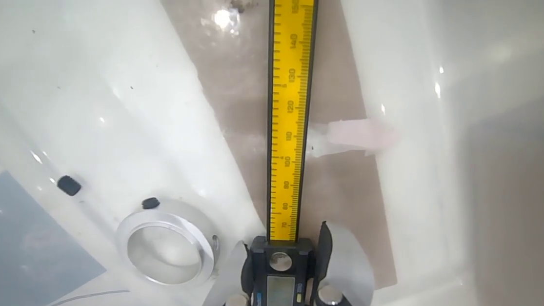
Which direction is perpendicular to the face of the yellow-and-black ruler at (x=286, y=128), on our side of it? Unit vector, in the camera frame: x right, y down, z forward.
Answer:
x=-0.05, y=0.22, z=-0.97
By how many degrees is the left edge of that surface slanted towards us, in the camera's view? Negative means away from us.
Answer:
0
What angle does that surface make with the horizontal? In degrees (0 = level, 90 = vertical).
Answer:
2°.
